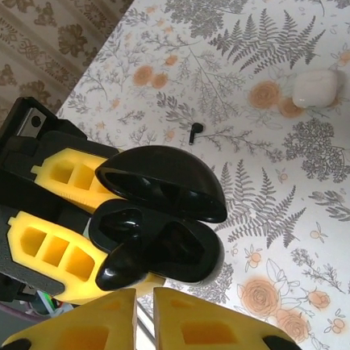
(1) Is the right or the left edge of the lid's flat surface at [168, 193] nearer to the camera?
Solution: The right edge
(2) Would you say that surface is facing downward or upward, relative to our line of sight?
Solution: Downward
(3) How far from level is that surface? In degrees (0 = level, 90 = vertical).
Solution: 70°
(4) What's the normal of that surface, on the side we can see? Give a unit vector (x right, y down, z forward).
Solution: x=-0.29, y=0.79, z=-0.53
